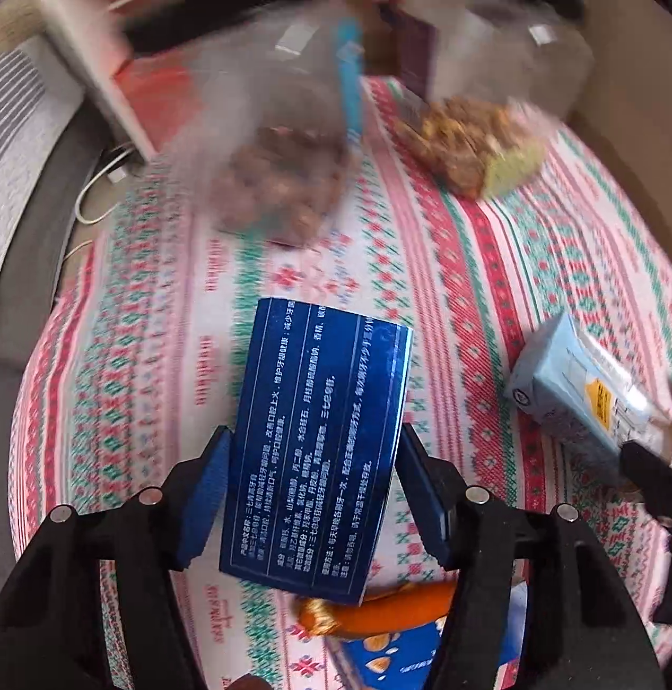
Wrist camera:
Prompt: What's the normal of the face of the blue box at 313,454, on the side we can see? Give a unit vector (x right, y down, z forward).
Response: [-0.09, -0.17, -0.98]

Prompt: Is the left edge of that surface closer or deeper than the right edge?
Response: Deeper.

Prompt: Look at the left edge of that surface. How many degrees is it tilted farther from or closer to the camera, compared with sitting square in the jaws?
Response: Farther from the camera by 10 degrees.

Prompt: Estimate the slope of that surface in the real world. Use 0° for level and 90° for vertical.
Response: 7 degrees.

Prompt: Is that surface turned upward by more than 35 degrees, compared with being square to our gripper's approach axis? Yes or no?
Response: No.

